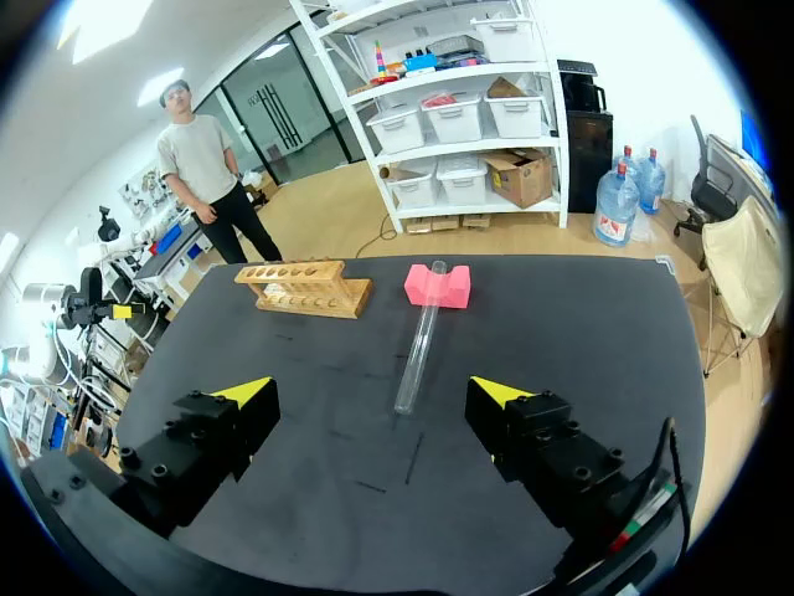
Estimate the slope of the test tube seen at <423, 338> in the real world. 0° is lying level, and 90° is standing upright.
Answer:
11 degrees
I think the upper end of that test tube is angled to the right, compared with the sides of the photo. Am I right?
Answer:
Yes
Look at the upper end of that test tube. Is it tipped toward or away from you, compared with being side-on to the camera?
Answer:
Away from me
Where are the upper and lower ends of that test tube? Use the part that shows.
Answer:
<440, 260> and <402, 414>
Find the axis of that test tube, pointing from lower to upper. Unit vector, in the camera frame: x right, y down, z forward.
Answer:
x=0.25, y=-0.88, z=0.40
